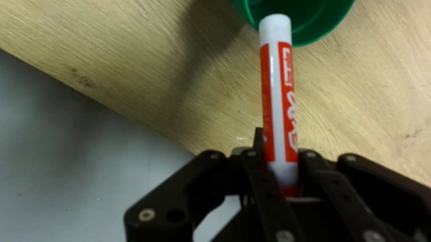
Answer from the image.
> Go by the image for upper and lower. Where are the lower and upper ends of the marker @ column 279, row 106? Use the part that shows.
column 285, row 196 and column 273, row 14
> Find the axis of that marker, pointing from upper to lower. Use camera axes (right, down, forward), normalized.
x=0.03, y=0.99, z=-0.12
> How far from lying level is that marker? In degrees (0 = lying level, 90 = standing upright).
37°.
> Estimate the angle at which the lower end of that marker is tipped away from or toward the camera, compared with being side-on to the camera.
11° toward.
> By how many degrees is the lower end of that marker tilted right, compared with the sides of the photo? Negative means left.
4
